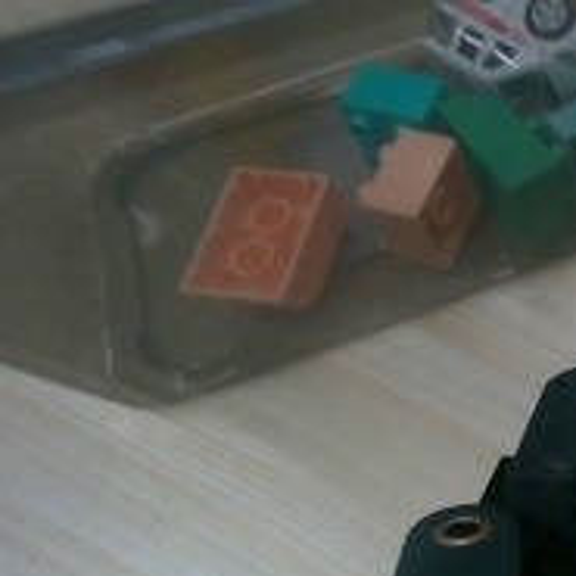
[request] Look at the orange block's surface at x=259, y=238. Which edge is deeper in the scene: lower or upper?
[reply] lower
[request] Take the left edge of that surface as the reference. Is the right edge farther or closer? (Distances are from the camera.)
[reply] farther
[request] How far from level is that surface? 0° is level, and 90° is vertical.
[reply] 83 degrees
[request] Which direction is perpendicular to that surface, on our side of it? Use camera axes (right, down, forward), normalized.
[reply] x=0.21, y=0.83, z=-0.51
